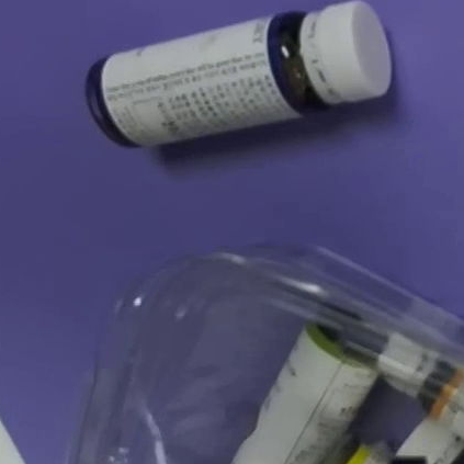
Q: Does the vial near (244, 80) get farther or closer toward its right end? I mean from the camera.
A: Closer
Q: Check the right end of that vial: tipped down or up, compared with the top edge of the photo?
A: Up
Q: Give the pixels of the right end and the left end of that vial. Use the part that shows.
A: (390, 55) and (88, 106)
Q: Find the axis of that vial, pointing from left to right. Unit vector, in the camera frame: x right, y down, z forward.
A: x=0.83, y=-0.12, z=-0.55
